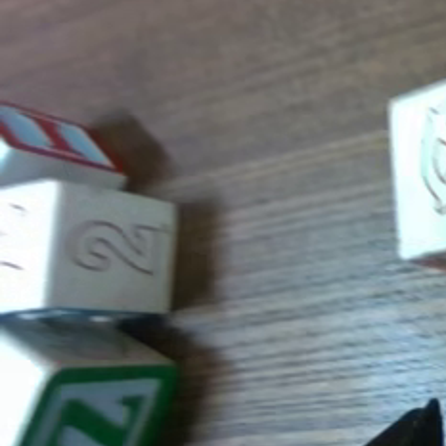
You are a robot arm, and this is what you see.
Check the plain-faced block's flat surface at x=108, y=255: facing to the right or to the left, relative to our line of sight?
to the right
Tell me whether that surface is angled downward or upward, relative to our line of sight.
upward
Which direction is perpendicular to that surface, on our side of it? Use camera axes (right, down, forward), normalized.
(0.60, -0.18, -0.78)
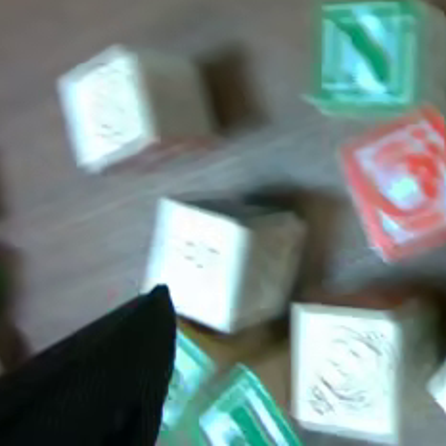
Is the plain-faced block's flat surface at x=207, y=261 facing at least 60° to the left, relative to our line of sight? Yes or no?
no
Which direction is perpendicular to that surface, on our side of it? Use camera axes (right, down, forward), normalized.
(-0.60, 0.09, -0.80)
